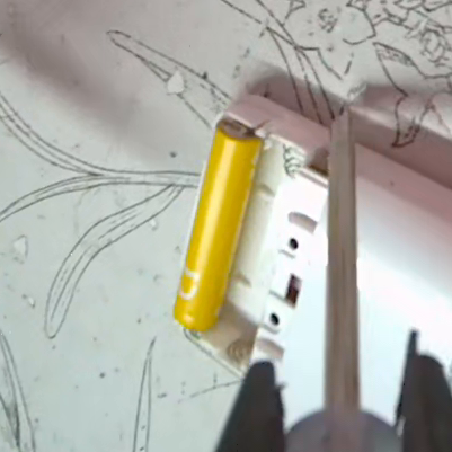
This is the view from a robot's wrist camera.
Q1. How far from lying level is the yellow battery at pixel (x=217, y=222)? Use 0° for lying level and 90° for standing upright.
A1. 2°

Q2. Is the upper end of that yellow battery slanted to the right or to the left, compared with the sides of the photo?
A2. to the right

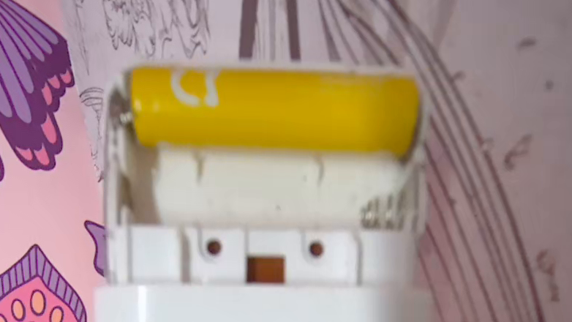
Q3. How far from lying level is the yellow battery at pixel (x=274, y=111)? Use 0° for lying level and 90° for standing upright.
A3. 61°

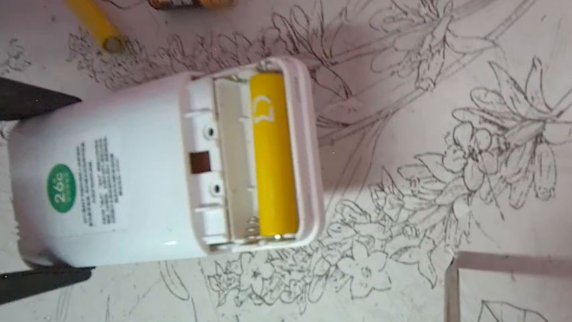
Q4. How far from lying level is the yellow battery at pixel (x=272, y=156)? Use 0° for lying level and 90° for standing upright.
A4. 6°

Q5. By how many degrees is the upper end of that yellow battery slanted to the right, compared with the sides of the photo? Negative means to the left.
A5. -5

